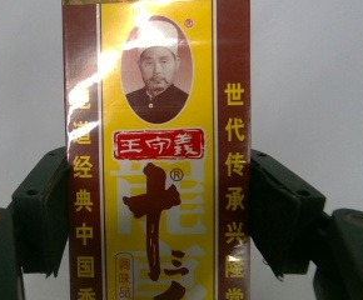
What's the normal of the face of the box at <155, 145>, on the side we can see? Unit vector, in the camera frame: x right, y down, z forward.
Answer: (0.15, 0.05, -0.99)
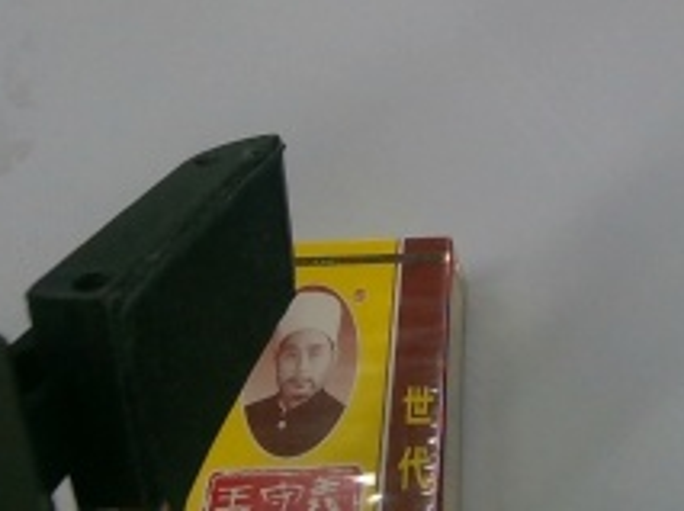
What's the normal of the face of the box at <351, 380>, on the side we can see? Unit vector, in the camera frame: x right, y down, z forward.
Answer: (-0.25, -0.41, -0.88)
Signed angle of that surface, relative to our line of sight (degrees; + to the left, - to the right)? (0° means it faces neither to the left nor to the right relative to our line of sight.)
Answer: 14
